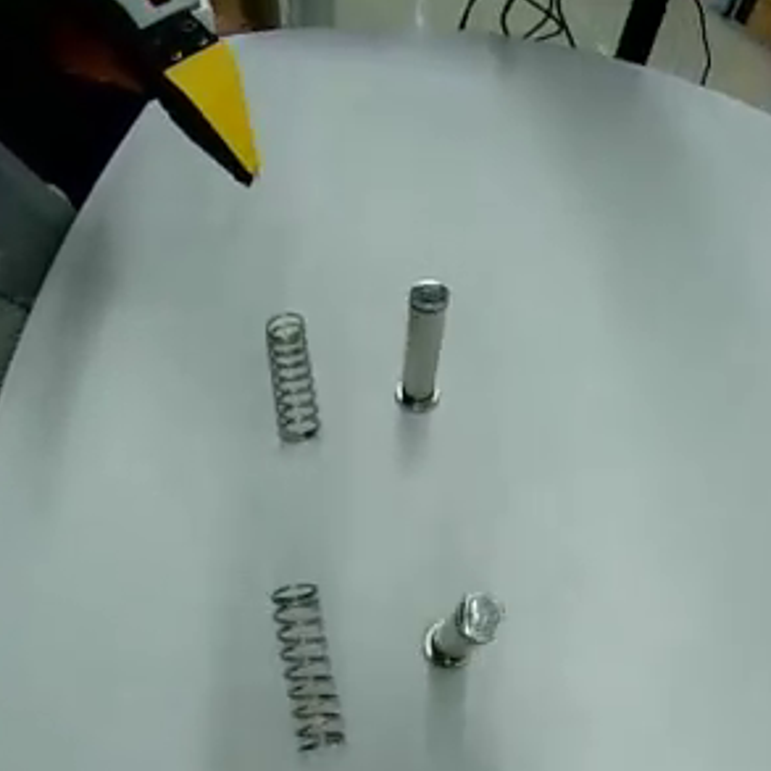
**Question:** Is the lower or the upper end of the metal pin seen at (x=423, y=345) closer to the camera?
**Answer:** Upper

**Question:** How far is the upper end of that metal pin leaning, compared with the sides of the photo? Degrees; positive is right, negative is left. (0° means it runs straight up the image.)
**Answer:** 7

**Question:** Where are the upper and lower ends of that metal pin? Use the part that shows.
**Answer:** (x=430, y=279) and (x=415, y=411)

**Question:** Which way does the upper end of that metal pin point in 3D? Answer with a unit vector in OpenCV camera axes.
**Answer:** x=0.01, y=-0.55, z=-0.84

